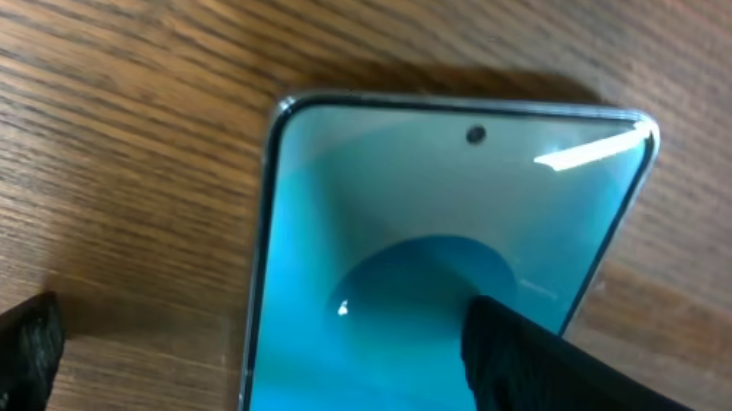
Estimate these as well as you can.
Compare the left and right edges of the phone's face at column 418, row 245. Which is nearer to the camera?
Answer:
The left edge
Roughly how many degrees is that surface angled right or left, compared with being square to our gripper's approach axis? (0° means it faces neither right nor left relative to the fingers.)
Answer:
4° right
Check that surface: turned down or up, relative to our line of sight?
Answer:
Down
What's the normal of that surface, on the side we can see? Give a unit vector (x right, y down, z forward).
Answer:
x=0.25, y=0.51, z=-0.82
